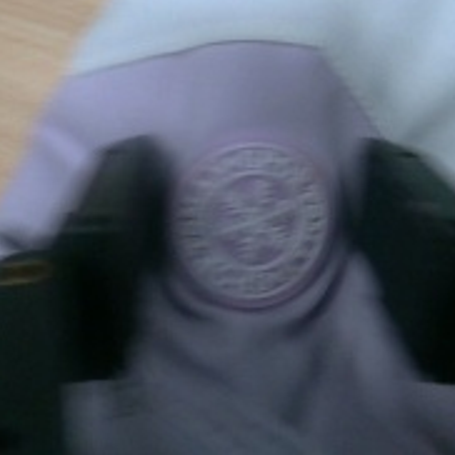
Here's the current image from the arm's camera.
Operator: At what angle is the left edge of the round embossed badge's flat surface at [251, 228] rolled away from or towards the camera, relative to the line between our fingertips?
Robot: 8 deg away.
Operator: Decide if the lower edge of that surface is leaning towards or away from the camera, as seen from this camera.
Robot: Towards.
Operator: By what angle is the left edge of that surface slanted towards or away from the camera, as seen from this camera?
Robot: 2 deg away.
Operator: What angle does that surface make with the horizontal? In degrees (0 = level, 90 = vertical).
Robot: 6 deg.
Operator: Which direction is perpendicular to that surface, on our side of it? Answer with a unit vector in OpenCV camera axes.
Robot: x=-0.08, y=-0.22, z=-0.97
